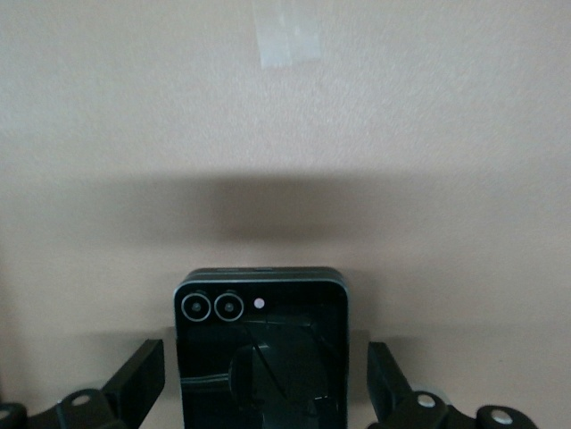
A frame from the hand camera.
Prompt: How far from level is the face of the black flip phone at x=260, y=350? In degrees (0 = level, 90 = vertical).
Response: 4 degrees

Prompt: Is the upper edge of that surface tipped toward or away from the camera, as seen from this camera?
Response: toward the camera

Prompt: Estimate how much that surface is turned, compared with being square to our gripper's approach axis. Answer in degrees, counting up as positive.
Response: -2

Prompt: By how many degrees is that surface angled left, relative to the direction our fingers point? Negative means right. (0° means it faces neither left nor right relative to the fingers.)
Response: 0

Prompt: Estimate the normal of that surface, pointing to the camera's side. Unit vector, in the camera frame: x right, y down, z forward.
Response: (-0.01, 0.11, -0.99)

